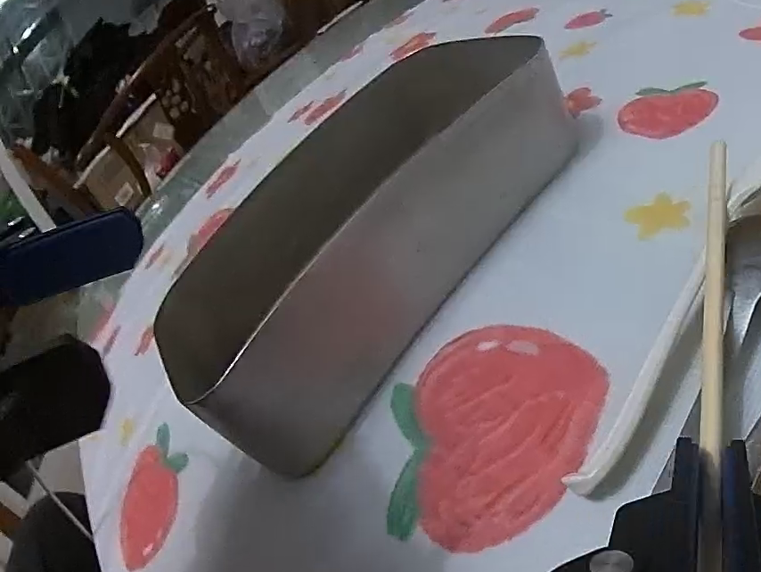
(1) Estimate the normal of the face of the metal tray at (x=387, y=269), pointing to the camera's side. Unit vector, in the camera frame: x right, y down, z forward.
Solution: (0.51, 0.25, -0.82)
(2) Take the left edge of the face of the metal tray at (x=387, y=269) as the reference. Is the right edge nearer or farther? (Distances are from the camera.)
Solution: farther
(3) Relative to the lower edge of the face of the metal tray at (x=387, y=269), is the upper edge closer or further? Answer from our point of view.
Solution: closer
